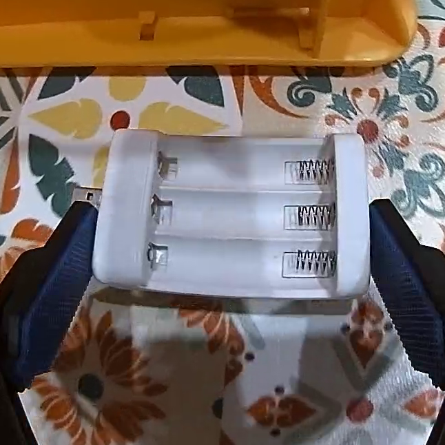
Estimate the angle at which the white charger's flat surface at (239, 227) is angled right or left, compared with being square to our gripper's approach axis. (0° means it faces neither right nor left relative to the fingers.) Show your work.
Normal (right, down, forward): (-0.08, -0.20, -0.98)
Fingers: (0.02, -0.53, 0.85)
Result: left by 5 deg

